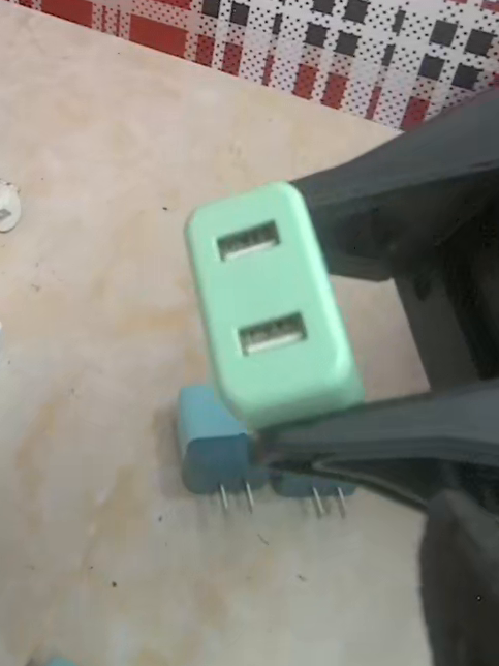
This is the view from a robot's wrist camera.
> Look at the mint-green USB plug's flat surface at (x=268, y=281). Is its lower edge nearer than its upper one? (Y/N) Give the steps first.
Normal (right, down, forward): (-0.20, -0.21, -0.96)
Result: Y
